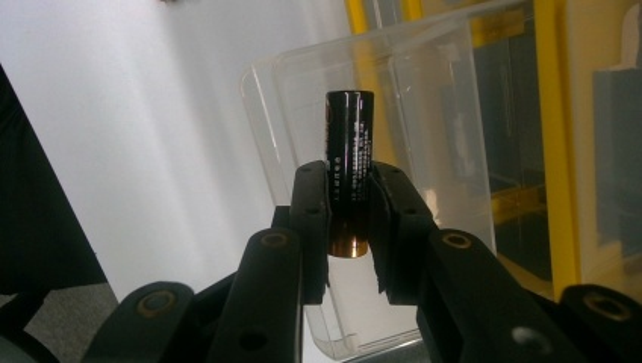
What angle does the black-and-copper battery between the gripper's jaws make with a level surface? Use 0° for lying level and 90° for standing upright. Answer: 7°
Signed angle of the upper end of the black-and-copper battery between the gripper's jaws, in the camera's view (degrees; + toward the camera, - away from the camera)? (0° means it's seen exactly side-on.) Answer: 6
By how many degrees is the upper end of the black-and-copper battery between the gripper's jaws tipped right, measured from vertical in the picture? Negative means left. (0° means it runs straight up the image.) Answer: 0
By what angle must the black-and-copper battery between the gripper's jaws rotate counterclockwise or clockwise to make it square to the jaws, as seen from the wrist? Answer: Turn it 1° clockwise
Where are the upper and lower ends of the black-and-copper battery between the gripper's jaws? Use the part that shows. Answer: (349, 91) and (349, 256)
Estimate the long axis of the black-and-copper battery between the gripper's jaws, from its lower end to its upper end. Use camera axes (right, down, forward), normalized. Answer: [-0.01, -0.99, -0.12]
